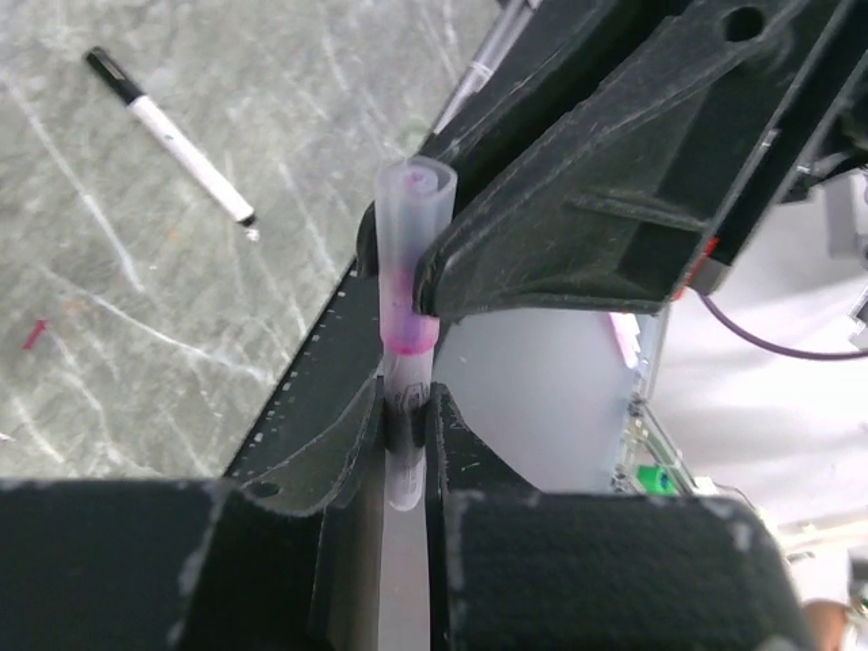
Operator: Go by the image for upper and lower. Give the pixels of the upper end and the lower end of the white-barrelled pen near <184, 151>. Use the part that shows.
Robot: <89, 50> and <262, 234>
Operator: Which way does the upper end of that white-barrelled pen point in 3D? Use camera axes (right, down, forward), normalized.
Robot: [-0.53, -0.65, -0.55]
